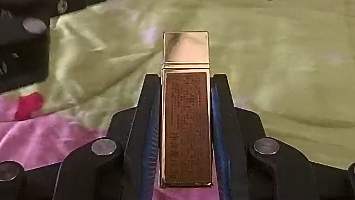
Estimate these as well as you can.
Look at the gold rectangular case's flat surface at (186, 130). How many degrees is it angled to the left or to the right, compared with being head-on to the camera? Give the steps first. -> Normal (right, down, forward): x=-0.11, y=-0.35, z=-0.93
Result: Left by 5°.
